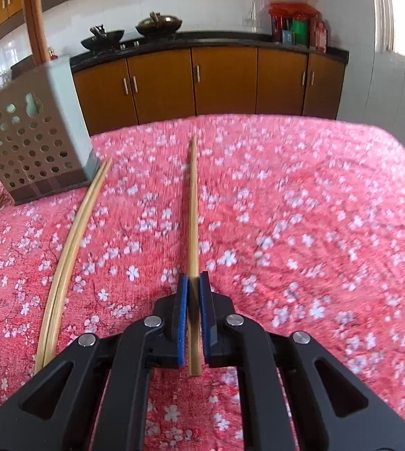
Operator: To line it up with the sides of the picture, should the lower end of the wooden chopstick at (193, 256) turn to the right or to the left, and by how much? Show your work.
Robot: Ends: lower (194, 376); upper (193, 134)
Result: 0 degrees.
